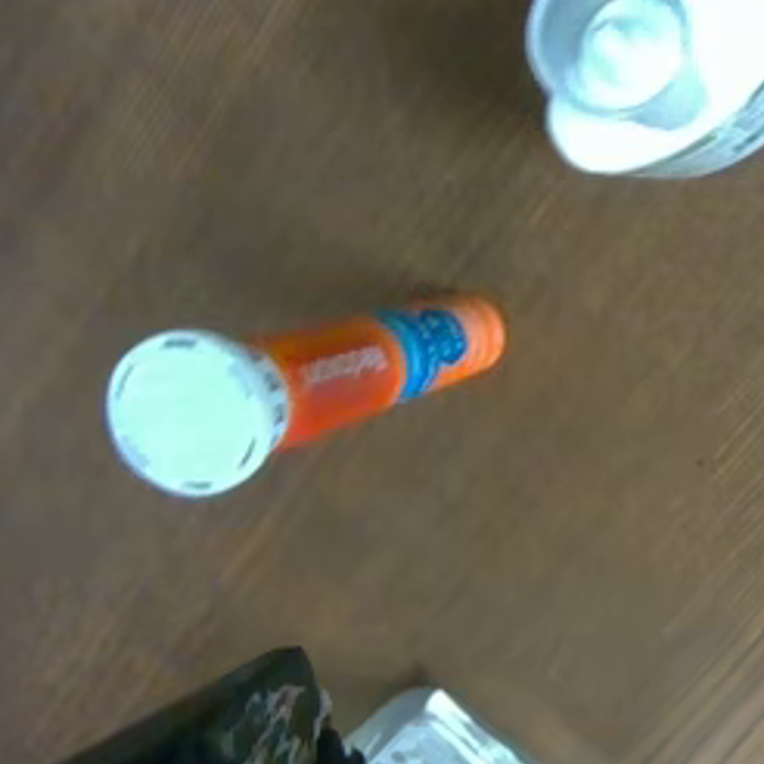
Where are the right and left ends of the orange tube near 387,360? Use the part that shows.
502,321 and 263,402

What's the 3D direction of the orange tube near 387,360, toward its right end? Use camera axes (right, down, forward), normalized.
(0.45, -0.18, 0.87)

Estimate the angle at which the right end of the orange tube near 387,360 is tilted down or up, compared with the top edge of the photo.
19° up

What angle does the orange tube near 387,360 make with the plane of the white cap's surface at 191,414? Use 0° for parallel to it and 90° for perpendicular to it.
87°

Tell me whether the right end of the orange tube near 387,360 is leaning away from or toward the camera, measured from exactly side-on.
Away

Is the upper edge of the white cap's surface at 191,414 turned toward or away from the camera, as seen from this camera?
Toward

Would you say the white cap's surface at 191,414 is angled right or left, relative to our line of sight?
Left

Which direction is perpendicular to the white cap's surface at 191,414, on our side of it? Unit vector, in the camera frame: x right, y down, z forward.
(-0.41, 0.19, -0.89)

